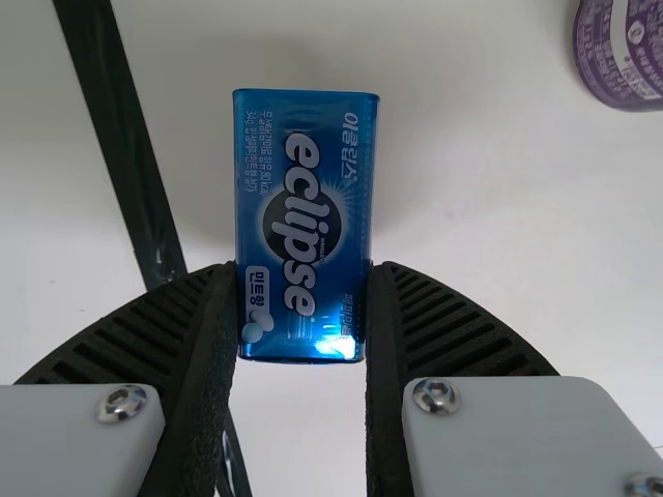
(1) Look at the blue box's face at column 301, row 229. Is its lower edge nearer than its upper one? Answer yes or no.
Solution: No.
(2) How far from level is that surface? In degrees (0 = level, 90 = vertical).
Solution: 4 deg.
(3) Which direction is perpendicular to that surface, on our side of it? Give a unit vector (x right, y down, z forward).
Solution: (0.01, 0.21, -0.98)
